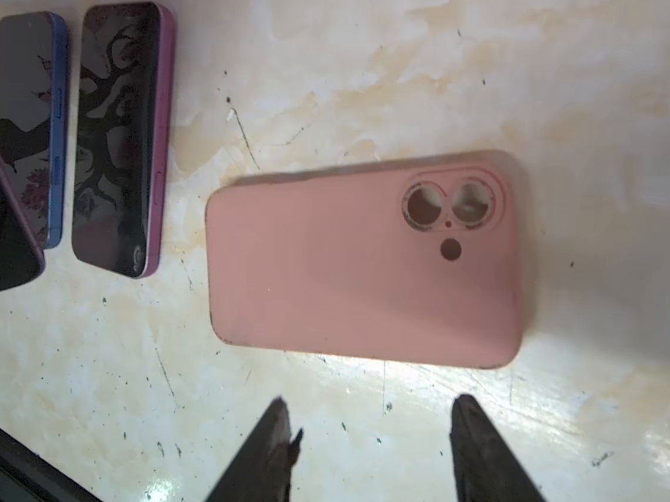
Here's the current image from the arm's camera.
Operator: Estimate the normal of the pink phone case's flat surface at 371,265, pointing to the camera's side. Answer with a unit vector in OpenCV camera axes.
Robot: [-0.47, 0.14, -0.87]
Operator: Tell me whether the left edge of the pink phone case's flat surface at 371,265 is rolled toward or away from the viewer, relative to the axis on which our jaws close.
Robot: away from the viewer
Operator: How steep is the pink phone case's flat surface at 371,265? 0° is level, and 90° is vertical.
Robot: 1 deg
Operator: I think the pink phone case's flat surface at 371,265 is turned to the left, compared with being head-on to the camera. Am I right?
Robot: yes
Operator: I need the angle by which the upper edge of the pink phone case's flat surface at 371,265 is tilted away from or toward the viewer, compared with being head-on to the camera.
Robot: toward the viewer by 11 deg
